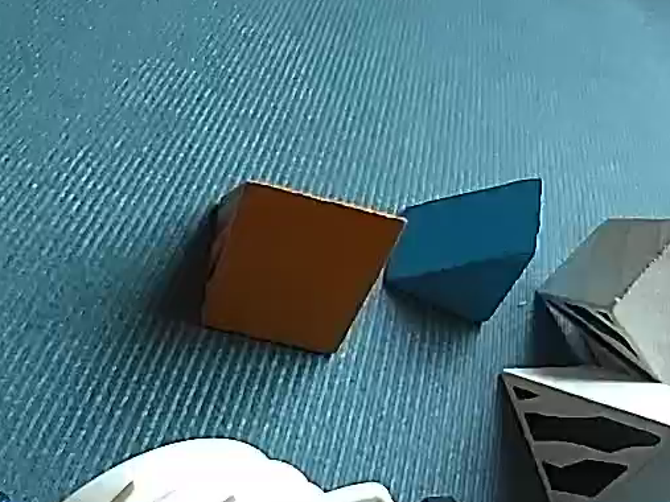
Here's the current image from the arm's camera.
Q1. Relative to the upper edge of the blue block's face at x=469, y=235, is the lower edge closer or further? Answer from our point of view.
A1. closer

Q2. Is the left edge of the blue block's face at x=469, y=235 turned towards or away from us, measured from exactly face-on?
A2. away from us

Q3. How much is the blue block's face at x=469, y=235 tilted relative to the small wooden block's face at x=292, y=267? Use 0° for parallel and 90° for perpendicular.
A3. 84 degrees

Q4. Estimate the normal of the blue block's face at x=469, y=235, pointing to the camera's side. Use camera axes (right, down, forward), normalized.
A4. (-0.44, -0.74, -0.52)

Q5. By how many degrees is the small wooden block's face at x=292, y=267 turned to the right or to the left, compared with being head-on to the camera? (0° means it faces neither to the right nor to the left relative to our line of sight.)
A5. to the left by 6 degrees

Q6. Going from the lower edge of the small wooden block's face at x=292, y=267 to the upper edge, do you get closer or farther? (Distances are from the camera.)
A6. closer

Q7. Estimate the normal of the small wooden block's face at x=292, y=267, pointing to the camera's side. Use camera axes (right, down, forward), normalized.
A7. (-0.04, 0.68, -0.73)

